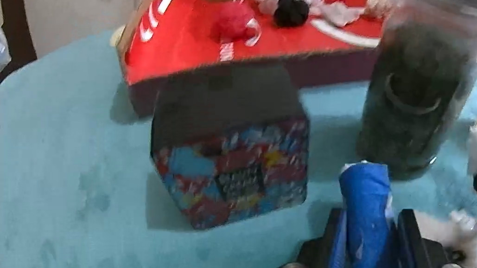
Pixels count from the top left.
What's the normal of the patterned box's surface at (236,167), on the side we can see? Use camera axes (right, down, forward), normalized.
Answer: x=0.16, y=0.67, z=-0.72
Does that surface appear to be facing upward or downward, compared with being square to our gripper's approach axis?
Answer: down
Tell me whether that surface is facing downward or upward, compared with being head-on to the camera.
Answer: down
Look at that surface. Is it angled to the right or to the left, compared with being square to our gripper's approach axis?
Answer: right
